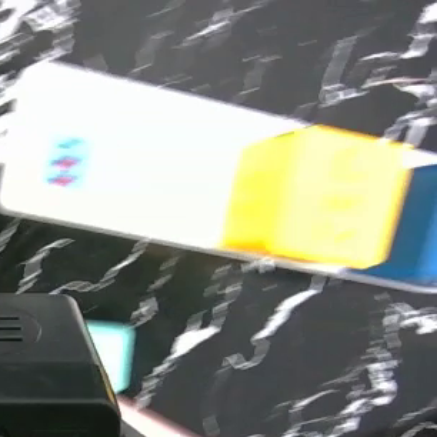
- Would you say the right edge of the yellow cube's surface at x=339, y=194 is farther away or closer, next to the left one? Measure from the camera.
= farther away
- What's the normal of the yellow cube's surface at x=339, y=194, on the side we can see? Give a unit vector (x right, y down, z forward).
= [0.42, -0.05, -0.91]
